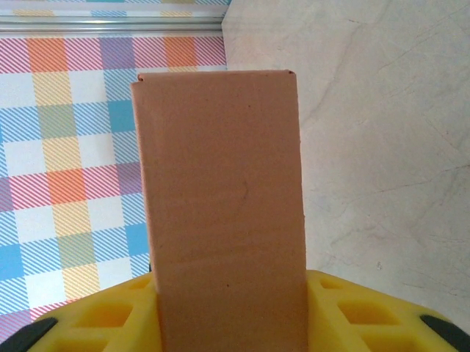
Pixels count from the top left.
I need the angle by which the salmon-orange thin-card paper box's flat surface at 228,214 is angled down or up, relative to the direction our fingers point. up by 20°
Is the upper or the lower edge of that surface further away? lower
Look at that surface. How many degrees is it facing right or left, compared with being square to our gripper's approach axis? right by 9°
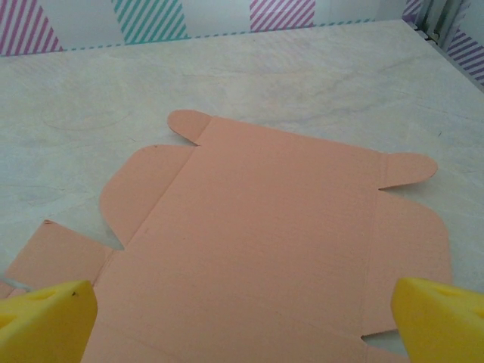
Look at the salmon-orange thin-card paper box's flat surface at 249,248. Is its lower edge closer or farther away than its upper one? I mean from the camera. closer
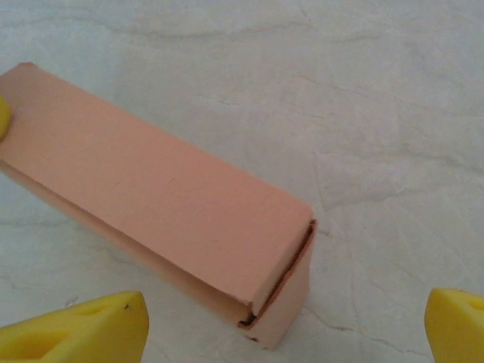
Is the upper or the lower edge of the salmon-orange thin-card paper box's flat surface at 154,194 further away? upper
